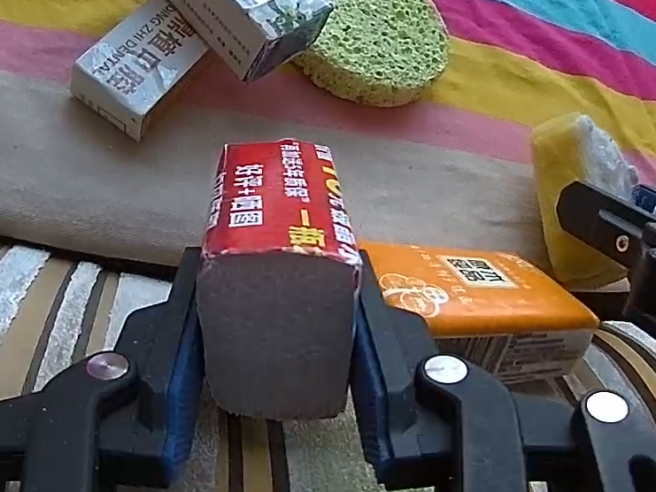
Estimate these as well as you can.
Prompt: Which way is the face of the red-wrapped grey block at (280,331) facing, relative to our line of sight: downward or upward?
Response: Downward

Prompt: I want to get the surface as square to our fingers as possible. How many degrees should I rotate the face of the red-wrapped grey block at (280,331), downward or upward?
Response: Turn it upward by 1°

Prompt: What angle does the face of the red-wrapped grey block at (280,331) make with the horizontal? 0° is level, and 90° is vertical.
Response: 54°

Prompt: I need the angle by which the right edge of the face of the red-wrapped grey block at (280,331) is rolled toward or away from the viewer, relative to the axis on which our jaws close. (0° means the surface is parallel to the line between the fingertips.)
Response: Toward the viewer by 3°

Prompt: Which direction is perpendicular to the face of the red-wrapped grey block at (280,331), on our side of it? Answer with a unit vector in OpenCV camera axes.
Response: (0.05, 0.50, -0.87)

